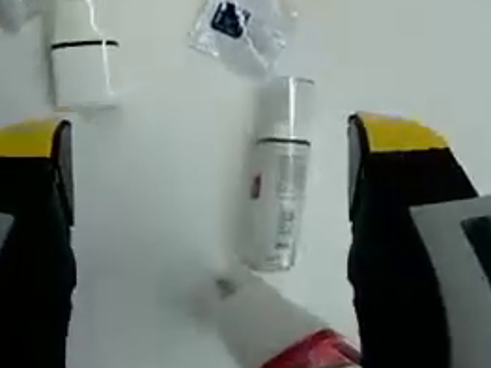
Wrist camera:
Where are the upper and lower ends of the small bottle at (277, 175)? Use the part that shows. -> (283, 78) and (268, 270)
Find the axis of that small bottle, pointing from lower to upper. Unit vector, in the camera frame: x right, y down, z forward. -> x=0.08, y=-1.00, z=0.02
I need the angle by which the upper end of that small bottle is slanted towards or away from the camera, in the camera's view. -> Away by 3 deg
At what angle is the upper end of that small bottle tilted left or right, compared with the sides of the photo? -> Right by 4 deg
